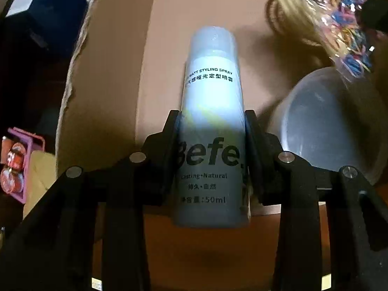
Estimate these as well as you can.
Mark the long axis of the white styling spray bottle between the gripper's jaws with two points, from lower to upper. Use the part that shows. x=212, y=228 and x=214, y=26
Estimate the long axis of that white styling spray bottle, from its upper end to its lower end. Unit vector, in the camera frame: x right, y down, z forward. [-0.05, 0.95, -0.30]
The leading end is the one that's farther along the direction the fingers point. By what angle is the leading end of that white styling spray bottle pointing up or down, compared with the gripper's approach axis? 35° up.
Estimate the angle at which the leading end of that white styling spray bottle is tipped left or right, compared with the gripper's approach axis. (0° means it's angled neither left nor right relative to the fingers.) 1° right.
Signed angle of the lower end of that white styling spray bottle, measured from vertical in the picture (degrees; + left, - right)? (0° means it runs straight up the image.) 0
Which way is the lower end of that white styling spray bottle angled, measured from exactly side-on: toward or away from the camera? Toward.
